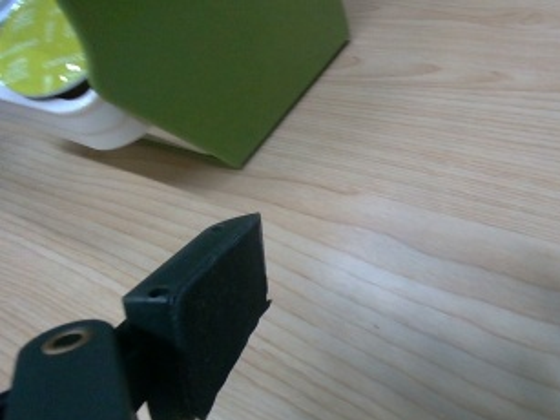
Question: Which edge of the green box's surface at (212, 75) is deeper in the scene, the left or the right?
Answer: Right

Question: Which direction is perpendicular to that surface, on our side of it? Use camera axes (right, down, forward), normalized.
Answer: x=0.77, y=0.22, z=-0.60

